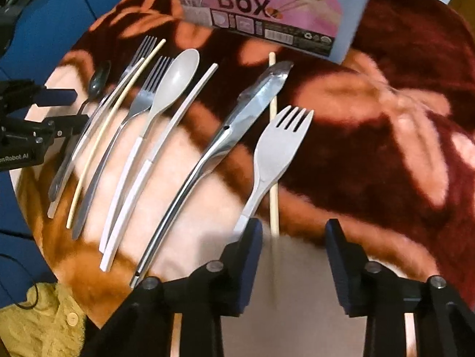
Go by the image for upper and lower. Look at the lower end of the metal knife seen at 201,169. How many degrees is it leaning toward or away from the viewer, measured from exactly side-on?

4° toward

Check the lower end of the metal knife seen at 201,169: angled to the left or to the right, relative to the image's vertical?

Left

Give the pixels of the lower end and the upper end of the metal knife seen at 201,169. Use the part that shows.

131,287 and 290,60

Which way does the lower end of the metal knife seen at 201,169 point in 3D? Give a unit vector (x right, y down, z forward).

[-0.57, 0.82, -0.10]

